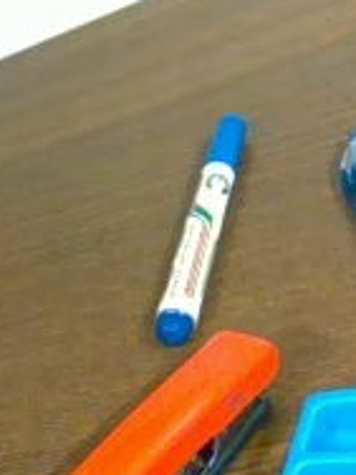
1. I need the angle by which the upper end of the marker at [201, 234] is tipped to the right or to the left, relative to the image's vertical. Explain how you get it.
Ends: upper [236, 115]; lower [168, 345]
Result: 16° to the right
